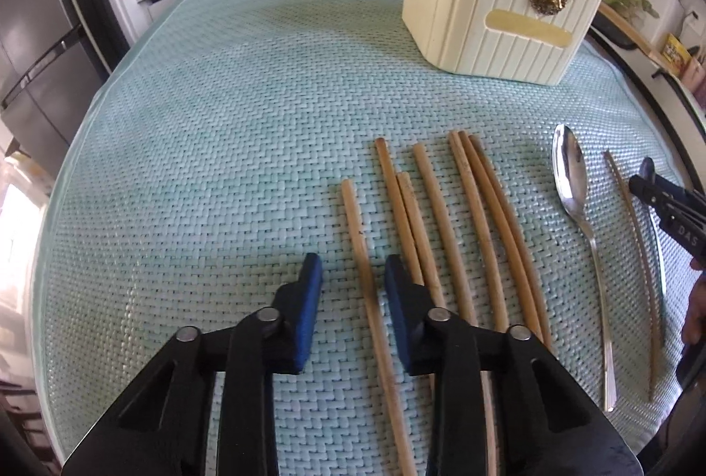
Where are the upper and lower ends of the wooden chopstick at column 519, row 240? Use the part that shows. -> column 470, row 134 and column 550, row 350
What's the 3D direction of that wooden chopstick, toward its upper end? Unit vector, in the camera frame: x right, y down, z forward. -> [-0.19, -0.92, 0.33]
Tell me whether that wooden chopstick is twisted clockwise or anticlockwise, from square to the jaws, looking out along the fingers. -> Anticlockwise
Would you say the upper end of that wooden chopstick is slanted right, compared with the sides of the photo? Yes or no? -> No
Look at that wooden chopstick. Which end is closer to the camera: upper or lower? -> Lower
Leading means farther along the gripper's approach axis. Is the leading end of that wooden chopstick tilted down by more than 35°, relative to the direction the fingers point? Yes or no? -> No
